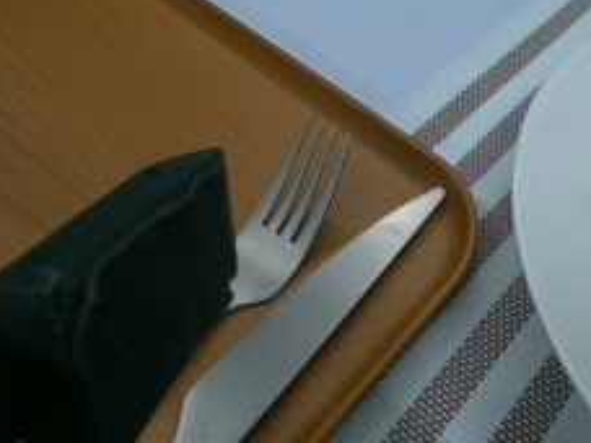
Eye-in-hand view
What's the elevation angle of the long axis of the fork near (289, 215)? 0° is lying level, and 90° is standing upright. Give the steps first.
Ends: upper (334, 125); lower (240, 314)
Axis, lower to upper (right, down, forward): x=0.40, y=-0.87, z=0.29
Up: x=-0.17, y=-0.55, z=-0.82
Result: 10 degrees
